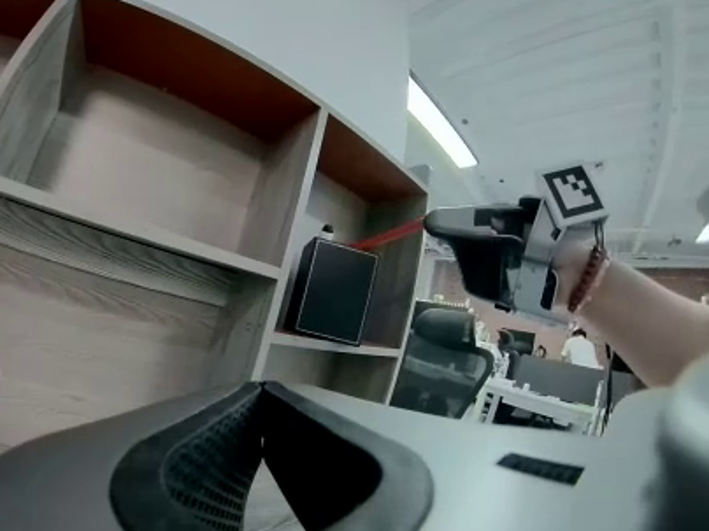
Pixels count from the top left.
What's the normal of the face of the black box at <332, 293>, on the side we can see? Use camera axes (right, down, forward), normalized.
[0.36, -0.08, -0.93]
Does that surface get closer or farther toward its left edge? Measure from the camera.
Closer
